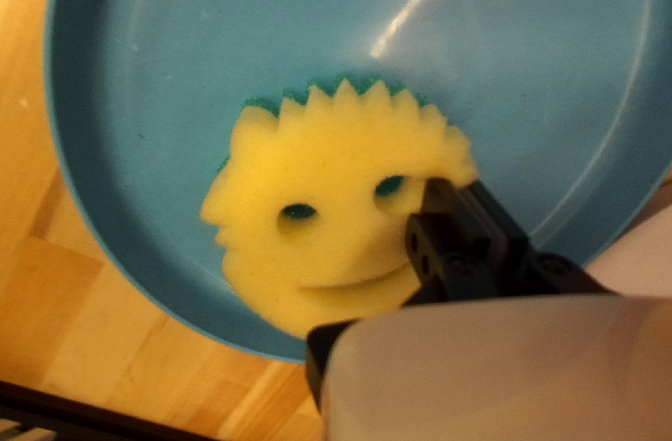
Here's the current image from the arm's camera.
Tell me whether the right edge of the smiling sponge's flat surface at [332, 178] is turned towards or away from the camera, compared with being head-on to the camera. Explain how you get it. Normal (right, down, forward): [0.16, 0.47, -0.87]
Result: Away
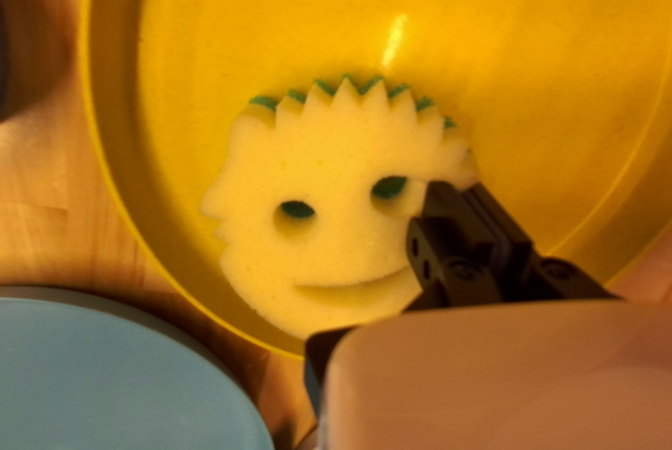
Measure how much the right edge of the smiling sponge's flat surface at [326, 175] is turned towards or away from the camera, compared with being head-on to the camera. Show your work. Normal (right, down, forward): [0.05, 0.41, -0.91]
Result: 2° away
